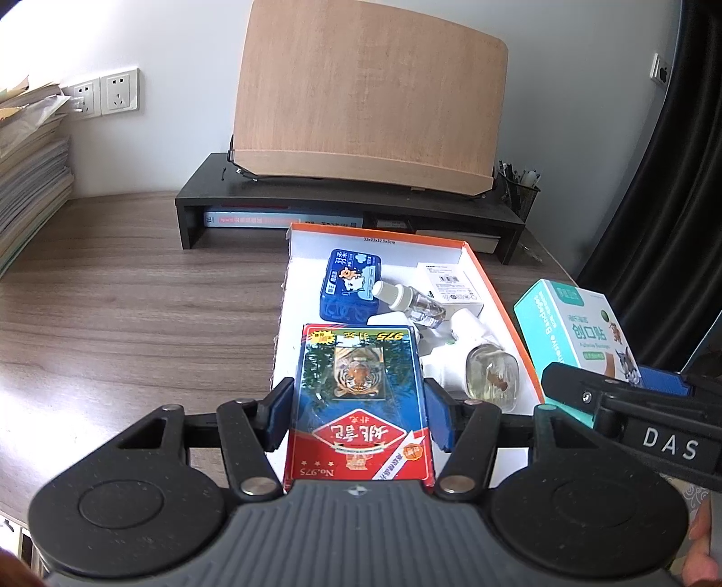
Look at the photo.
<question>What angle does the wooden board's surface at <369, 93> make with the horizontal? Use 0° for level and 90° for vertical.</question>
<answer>74°</answer>
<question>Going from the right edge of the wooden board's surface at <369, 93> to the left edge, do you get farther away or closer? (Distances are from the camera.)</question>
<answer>Closer</answer>
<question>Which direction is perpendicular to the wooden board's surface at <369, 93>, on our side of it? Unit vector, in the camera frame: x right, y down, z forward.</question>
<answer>[0.17, 0.42, -0.89]</answer>
